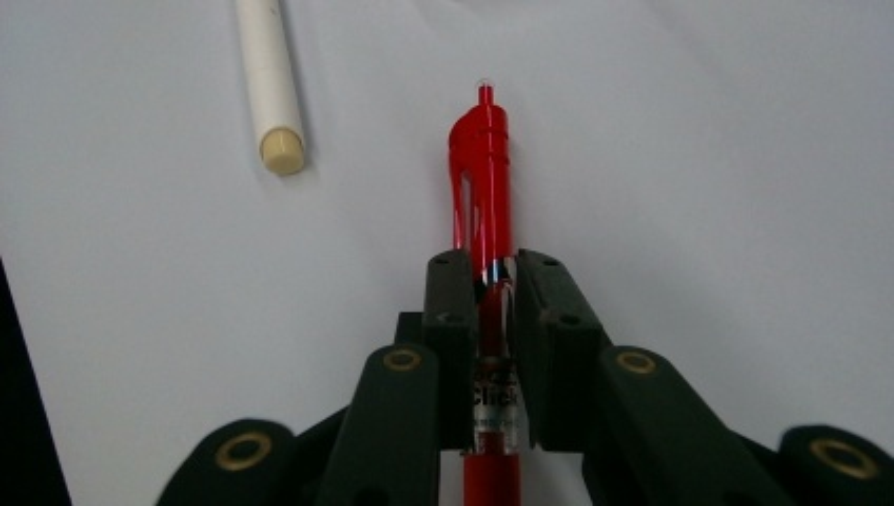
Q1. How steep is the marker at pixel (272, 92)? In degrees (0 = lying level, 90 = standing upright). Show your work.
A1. Ends: upper (256, 0); lower (286, 174)
Axis, lower to upper (right, down, forward): [-0.28, -0.88, 0.38]
Up: [0.01, -0.34, -0.94]
Result: 4°

